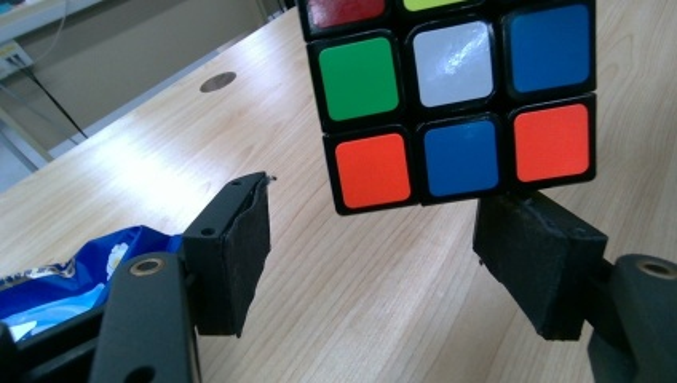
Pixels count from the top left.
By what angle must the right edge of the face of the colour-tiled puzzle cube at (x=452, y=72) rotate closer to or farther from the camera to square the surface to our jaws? turn it 3° farther from the camera
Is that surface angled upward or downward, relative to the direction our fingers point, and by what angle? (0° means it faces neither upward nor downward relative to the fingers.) 3° downward
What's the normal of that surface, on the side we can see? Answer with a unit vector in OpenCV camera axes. (-0.05, 0.35, -0.94)
